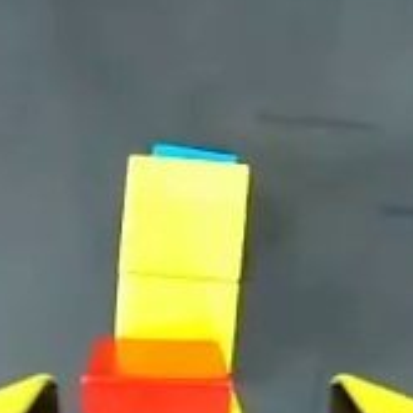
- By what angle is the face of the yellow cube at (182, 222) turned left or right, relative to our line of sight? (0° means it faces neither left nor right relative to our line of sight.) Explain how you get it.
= Normal (right, down, forward): x=0.04, y=-0.02, z=-1.00
Result: 0 deg
